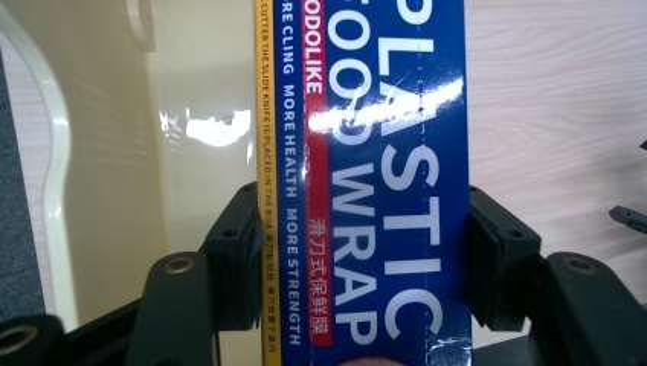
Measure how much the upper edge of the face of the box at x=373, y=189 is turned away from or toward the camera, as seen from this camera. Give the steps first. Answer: Normal (right, down, forward): [0.09, -0.01, -1.00]
Result: 0 deg
